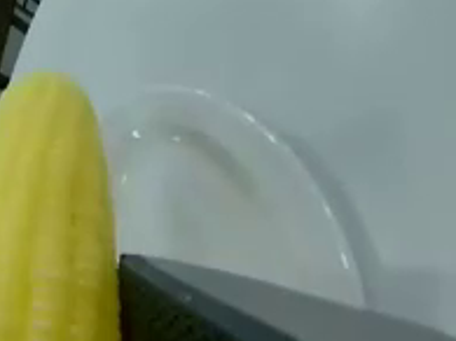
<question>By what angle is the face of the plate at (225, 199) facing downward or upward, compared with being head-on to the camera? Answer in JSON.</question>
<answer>{"direction": "up", "degrees": 6}</answer>
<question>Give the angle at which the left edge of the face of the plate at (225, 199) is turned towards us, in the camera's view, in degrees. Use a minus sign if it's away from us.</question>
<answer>-32</answer>
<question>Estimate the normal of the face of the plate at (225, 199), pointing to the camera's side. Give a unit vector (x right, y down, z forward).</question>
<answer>(-0.53, -0.13, -0.84)</answer>
